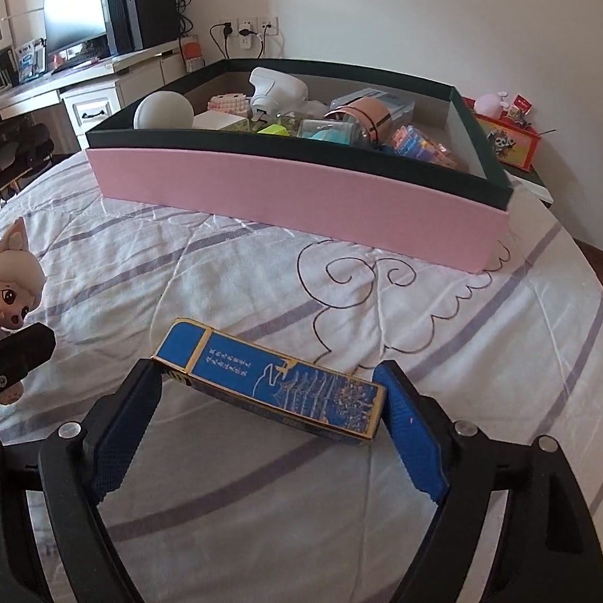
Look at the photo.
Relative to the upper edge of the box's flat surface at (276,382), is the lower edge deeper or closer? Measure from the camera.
closer
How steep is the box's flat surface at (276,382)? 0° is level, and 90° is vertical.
5°
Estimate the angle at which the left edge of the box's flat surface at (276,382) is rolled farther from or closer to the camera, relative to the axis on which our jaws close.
closer to the camera by 1°
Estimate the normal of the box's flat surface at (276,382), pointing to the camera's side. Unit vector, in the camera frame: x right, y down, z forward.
(0.12, -0.56, -0.82)
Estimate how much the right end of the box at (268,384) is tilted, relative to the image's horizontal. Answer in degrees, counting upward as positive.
-21
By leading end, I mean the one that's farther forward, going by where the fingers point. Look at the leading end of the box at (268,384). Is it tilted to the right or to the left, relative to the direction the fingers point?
to the left
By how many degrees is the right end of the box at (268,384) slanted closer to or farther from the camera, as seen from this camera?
closer to the camera by 6°
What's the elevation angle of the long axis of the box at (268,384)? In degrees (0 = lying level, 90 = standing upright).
5°
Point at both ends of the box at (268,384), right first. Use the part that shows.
(379,422) and (160,339)
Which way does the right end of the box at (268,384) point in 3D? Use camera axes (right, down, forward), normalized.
(0.94, 0.32, -0.09)
